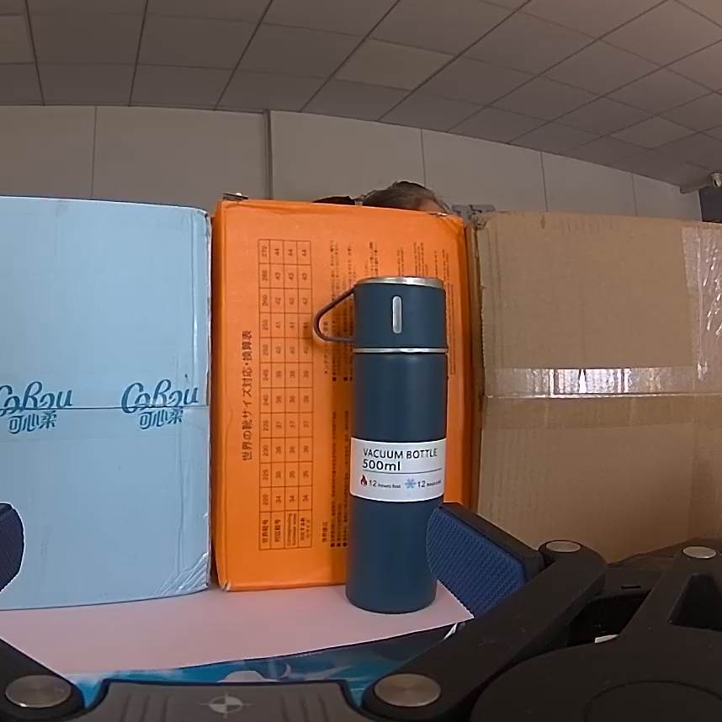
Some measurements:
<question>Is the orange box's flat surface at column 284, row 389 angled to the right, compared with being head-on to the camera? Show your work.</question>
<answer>Normal (right, down, forward): x=0.33, y=-0.03, z=-0.94
Result: yes</answer>
